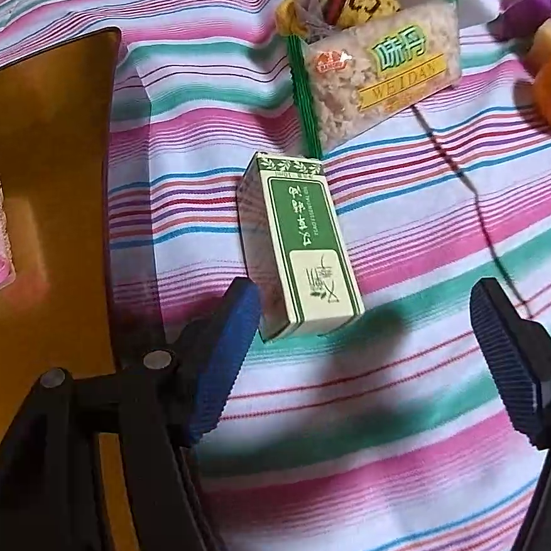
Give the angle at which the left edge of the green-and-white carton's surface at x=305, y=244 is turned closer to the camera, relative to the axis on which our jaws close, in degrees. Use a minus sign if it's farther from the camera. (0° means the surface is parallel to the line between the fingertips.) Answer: 27
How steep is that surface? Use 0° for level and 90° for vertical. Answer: 20°
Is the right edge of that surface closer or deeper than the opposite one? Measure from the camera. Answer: deeper
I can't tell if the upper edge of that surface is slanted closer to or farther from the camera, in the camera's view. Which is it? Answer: farther
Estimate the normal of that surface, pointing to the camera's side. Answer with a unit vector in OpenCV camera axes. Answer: [0.27, -0.33, -0.91]
